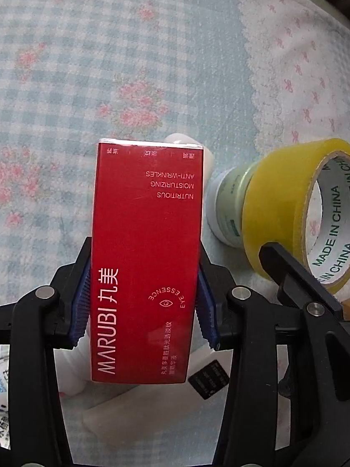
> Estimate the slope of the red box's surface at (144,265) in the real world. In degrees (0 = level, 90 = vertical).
9 degrees
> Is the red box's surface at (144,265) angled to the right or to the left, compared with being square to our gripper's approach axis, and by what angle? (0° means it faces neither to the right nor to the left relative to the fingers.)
Right by 3 degrees
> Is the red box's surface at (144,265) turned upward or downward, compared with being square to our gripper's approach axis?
Up
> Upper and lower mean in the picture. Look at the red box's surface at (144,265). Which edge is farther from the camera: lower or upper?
Lower
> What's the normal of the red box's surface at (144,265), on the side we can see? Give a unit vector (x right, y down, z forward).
[0.19, 0.10, -0.98]
